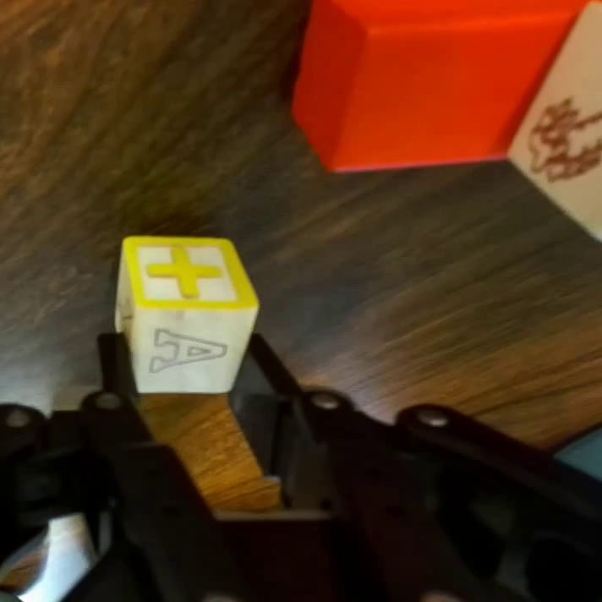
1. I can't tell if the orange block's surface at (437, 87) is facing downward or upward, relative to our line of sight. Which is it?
Down
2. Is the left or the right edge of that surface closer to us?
The left edge
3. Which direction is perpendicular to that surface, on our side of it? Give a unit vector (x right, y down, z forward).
[0.26, 0.69, -0.68]
